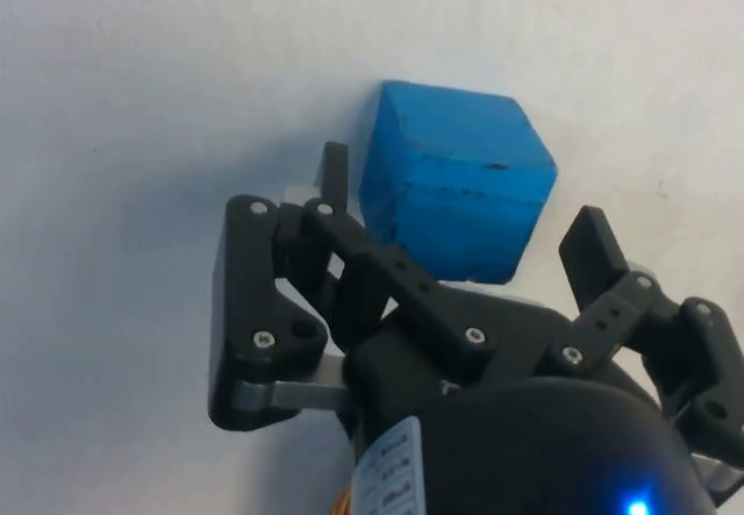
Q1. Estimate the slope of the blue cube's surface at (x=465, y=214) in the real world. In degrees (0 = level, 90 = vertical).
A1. 2 degrees.

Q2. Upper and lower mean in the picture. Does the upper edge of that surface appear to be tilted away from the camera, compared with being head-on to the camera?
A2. No.

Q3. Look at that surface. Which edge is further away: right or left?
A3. Right.

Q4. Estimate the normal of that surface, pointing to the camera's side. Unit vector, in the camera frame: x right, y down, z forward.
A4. [0.12, 0.58, -0.80]

